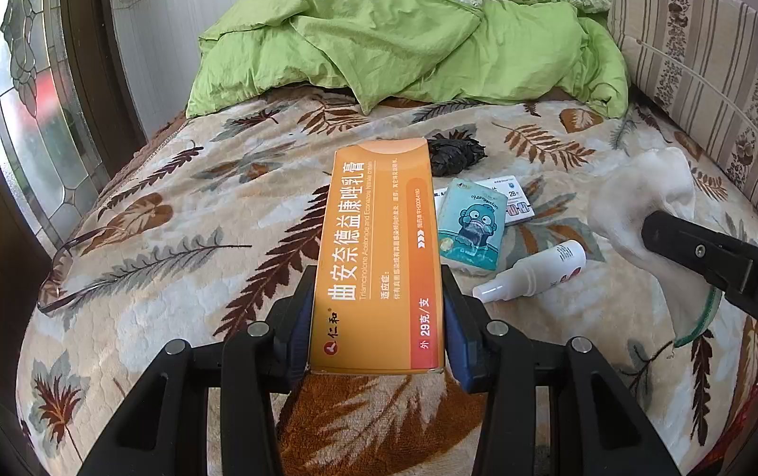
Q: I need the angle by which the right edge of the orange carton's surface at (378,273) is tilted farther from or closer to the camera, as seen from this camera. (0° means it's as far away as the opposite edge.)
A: closer by 4°
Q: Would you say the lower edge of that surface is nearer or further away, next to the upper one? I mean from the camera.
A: nearer
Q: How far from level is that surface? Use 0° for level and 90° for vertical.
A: 18°
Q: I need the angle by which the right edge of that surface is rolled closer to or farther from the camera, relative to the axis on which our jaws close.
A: closer by 5°
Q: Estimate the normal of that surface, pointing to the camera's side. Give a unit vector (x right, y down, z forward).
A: (-0.07, -0.46, -0.88)
